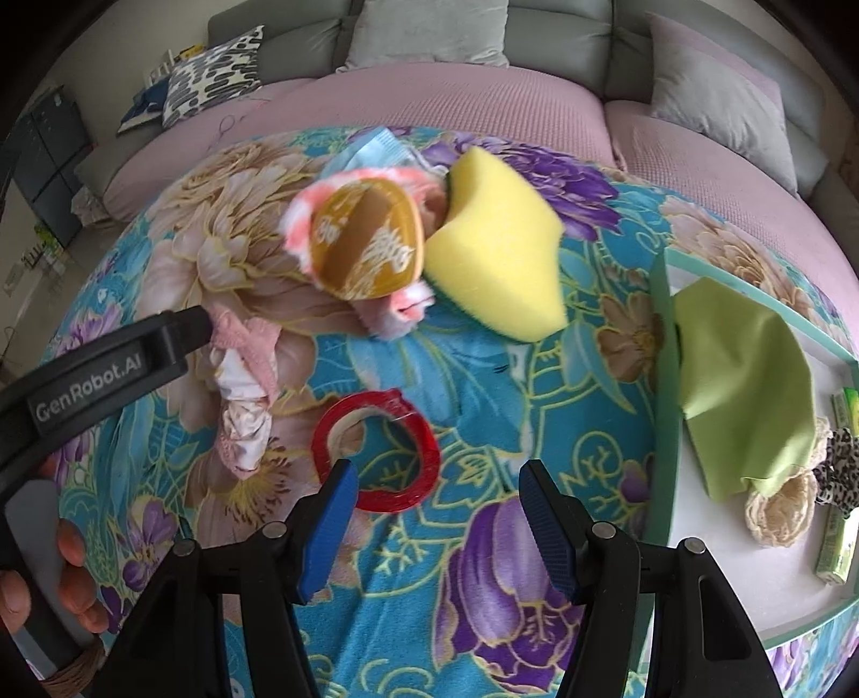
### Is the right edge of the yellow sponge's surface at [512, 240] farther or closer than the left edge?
Farther

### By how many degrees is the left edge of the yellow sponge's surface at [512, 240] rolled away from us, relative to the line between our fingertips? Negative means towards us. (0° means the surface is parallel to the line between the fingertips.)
-33

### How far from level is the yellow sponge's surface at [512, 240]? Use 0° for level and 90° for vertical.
38°

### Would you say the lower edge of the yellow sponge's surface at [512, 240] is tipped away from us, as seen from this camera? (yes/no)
No

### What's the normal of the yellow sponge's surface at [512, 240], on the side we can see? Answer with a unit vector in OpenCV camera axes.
(0.54, -0.26, -0.80)

